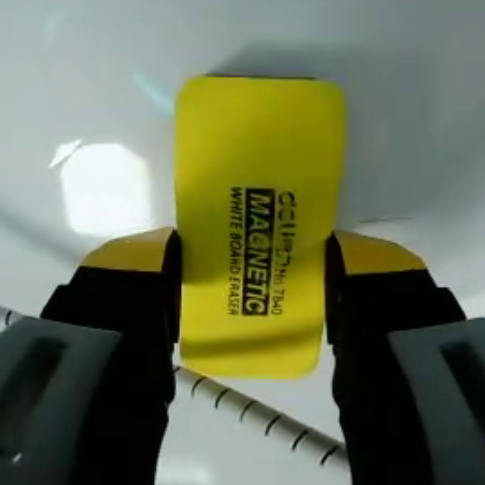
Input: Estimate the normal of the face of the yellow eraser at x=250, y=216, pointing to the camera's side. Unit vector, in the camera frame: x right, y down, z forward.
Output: [-0.03, 0.39, -0.92]
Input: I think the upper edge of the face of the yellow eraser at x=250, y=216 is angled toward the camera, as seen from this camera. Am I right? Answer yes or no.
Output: Yes
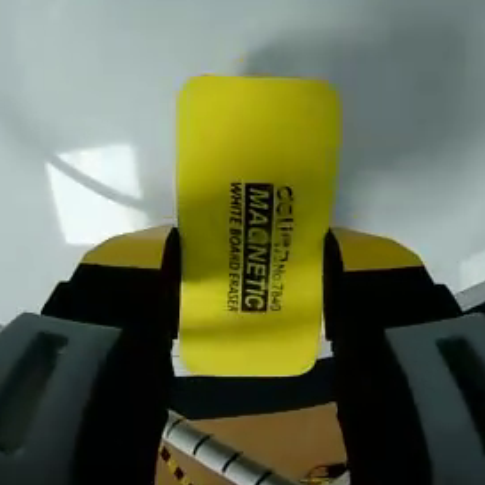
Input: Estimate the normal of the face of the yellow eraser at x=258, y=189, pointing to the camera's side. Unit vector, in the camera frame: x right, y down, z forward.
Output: [-0.05, 0.29, -0.95]
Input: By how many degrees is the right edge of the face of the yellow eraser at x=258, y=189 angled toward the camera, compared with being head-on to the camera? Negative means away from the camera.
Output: 1
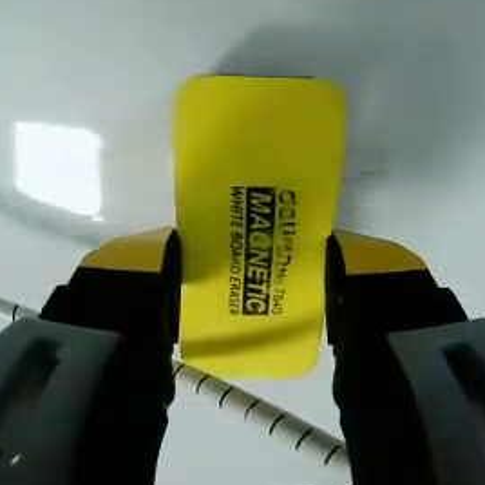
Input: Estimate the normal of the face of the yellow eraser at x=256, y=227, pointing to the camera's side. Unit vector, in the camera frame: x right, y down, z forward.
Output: [0.00, 0.52, -0.85]
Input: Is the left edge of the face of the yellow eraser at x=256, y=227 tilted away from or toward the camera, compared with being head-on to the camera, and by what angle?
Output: 2 deg toward the camera
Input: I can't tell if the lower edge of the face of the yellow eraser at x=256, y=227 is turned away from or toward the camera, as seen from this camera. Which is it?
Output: Away from the camera
